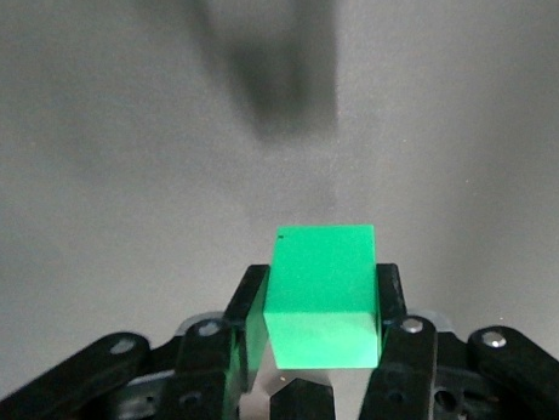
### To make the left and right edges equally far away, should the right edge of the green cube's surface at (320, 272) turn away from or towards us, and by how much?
Turn it 3 deg away from us

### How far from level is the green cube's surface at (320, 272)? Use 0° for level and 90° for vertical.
89 deg

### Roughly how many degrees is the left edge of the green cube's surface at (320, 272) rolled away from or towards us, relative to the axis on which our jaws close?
1 deg towards

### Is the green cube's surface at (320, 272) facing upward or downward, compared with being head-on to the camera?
Up

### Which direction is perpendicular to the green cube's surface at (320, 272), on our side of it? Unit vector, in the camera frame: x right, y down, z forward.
x=-0.10, y=-0.71, z=-0.70

